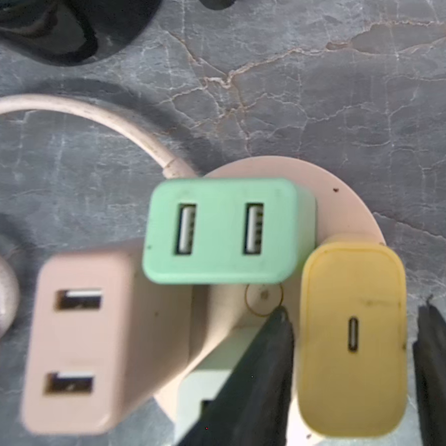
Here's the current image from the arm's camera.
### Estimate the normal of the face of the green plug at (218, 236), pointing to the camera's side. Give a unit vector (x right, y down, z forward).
x=-0.35, y=0.01, z=-0.94

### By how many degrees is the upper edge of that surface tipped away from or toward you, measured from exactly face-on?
toward me by 2 degrees

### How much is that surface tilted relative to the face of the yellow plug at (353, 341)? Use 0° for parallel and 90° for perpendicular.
2 degrees

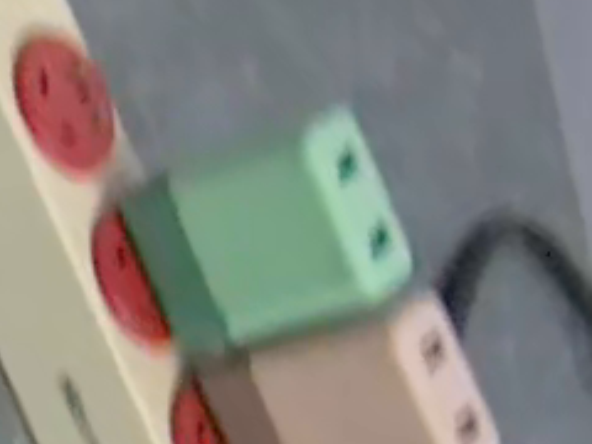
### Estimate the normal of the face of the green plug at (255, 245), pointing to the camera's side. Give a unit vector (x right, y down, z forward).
x=-0.36, y=0.21, z=-0.91

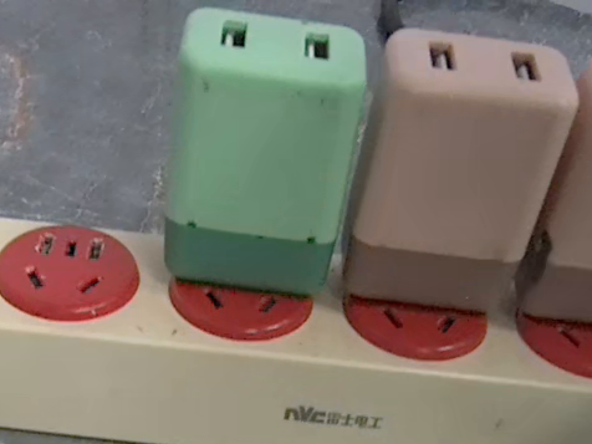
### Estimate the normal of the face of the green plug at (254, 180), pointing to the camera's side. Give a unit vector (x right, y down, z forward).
x=-0.02, y=0.44, z=-0.90

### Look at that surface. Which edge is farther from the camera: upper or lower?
the lower edge

